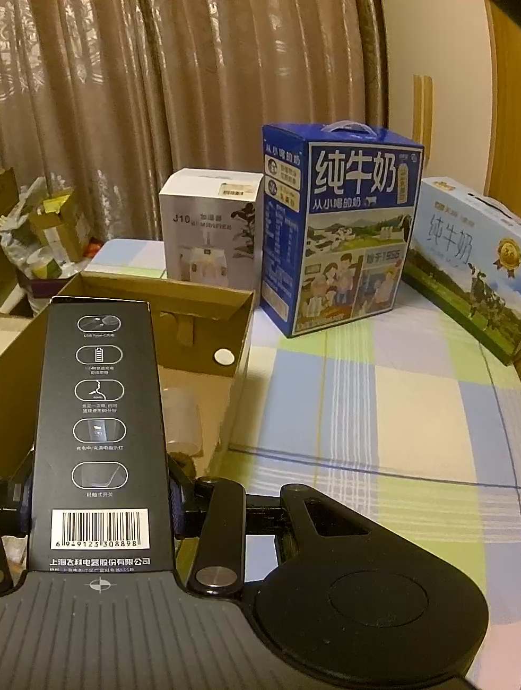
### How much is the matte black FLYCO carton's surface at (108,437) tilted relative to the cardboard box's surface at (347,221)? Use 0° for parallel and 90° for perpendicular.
80 degrees

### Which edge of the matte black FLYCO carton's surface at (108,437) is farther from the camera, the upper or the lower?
upper

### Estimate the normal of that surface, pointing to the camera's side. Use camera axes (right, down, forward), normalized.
x=0.26, y=-0.67, z=-0.69

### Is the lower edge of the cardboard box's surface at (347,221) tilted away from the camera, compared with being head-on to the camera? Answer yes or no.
yes

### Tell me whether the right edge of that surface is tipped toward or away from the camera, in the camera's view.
away

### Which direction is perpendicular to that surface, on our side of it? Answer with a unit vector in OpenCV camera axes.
x=0.45, y=0.60, z=-0.66

